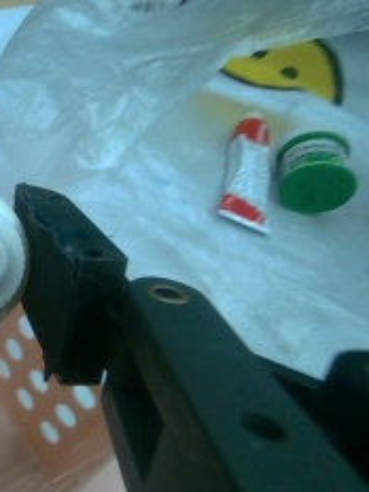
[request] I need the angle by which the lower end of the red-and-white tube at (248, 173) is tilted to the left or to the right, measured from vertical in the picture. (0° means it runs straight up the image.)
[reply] To the left by 6°
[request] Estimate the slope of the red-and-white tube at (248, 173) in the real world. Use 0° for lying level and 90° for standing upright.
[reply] 5°
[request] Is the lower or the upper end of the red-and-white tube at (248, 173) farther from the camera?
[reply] The upper end
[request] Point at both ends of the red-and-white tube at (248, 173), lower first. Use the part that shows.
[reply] (242, 231) and (253, 113)
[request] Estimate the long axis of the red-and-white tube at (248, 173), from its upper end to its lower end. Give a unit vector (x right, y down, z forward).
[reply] x=-0.12, y=0.69, z=-0.71
